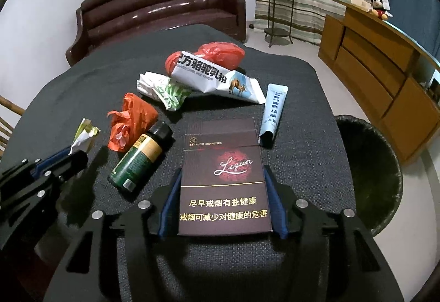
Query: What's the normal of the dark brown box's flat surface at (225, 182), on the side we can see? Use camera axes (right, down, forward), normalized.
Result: [-0.08, -0.53, -0.85]
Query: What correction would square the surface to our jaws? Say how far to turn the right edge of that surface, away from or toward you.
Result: turn it away from me by 4 deg
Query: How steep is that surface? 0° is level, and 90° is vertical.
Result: 0 deg
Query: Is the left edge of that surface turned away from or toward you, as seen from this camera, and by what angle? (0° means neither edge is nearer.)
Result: away by 3 deg
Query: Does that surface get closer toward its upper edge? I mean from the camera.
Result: no
